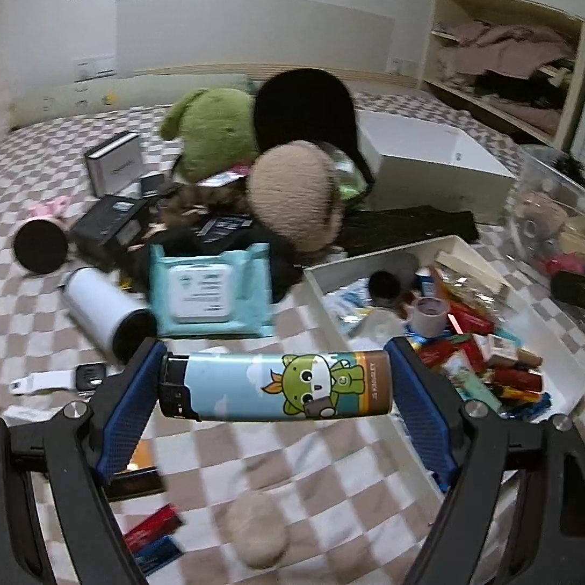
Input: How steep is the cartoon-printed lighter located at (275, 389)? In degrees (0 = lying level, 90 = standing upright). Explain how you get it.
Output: Ends: left (159, 384); right (391, 382)
Axis, right to left (right, down, forward): [-1.00, 0.01, -0.07]
Up: [0.09, -0.65, -0.75]
Result: 3°
